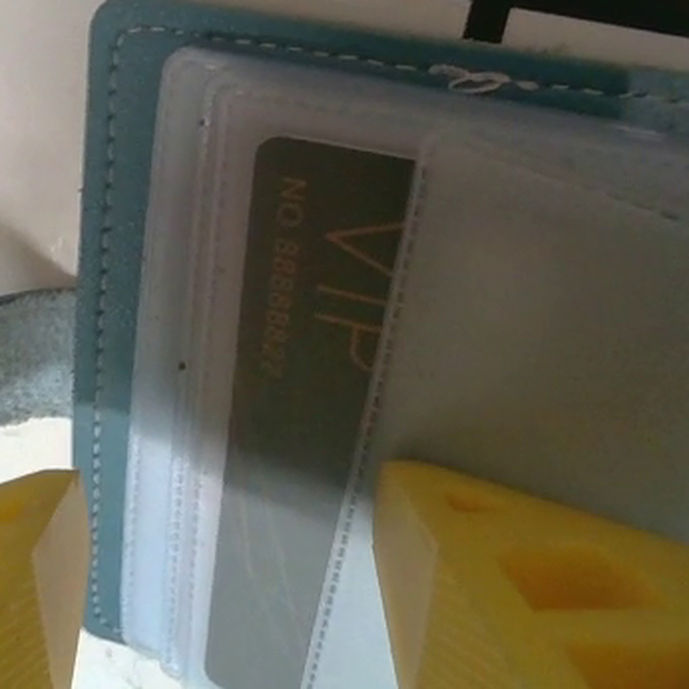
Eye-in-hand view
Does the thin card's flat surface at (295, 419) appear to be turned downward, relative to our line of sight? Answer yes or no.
Yes
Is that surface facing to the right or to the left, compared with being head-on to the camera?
To the left
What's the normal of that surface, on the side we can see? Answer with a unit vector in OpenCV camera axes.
[-0.24, 0.50, -0.83]
